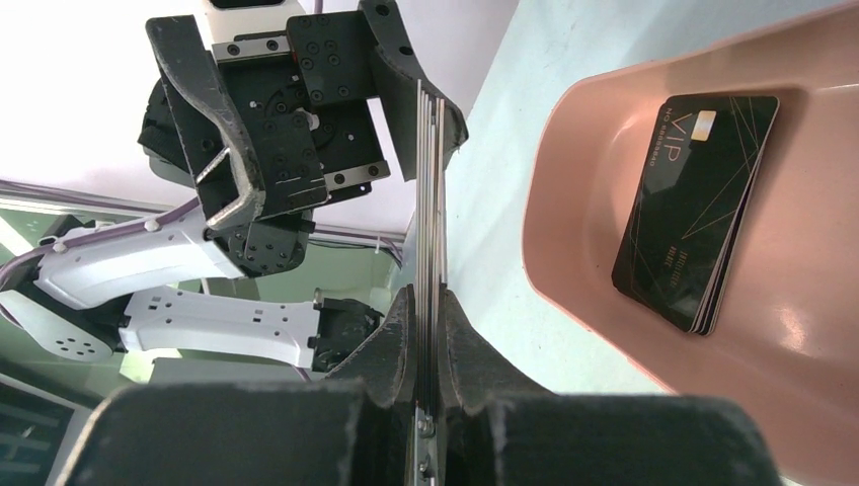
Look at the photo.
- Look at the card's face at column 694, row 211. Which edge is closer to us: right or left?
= Right.
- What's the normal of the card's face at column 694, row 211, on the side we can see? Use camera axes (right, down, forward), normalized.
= [-0.97, -0.12, -0.21]
